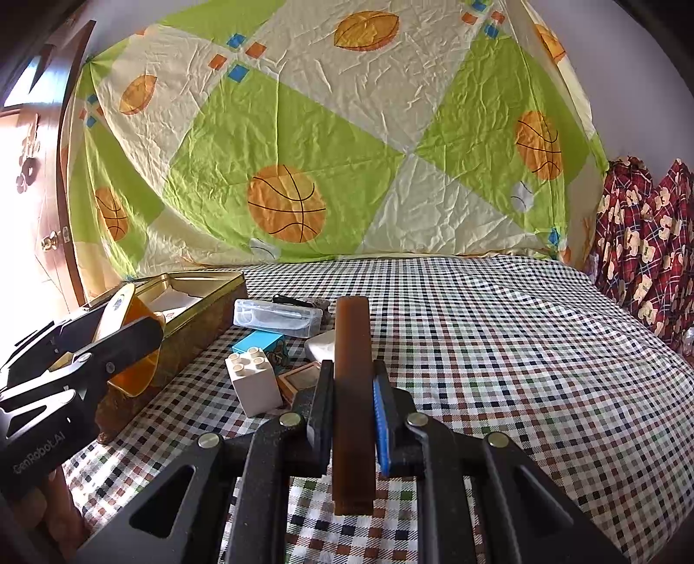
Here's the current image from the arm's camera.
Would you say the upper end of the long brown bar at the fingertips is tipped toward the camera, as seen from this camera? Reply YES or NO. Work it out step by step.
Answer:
Ends: upper (x=352, y=296); lower (x=353, y=515)
Axis, lower to upper (right, down, forward): [0.00, -0.78, 0.62]
Result: NO
